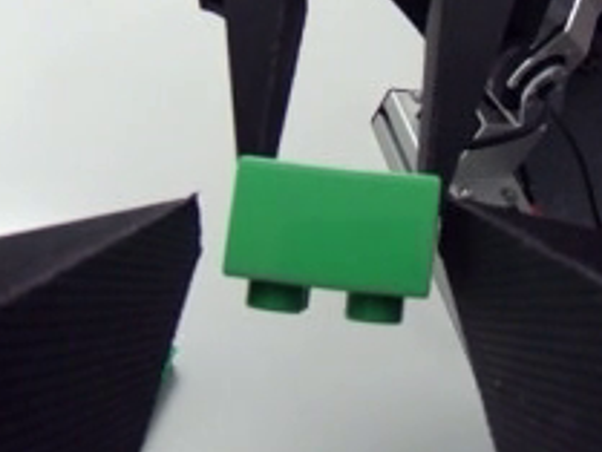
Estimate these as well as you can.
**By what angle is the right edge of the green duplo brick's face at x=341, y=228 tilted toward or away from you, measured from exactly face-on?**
2° toward

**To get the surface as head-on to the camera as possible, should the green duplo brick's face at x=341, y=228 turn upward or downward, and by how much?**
Turn it 2° down

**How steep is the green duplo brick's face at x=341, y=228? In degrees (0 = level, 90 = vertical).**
42°

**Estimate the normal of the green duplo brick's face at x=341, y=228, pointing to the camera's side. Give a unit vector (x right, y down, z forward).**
(-0.10, -0.04, -0.99)

